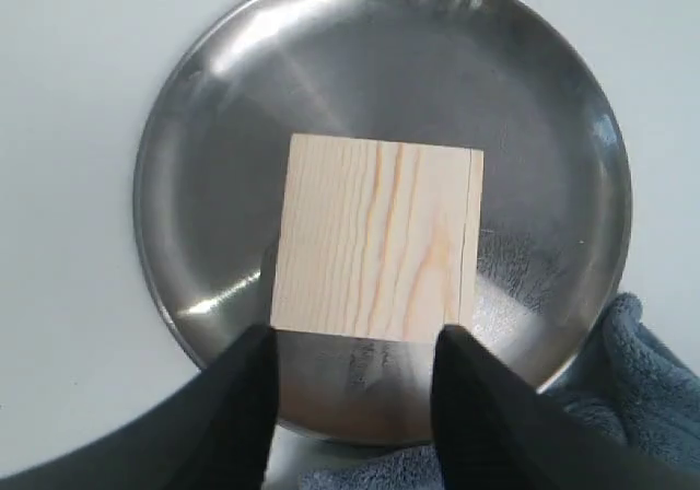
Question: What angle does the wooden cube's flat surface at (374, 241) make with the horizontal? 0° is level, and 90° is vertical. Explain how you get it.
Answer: Normal (right, down, forward): (-0.02, -0.14, -0.99)
Up: (-0.02, -0.14, -0.99)
Result: 1 degree

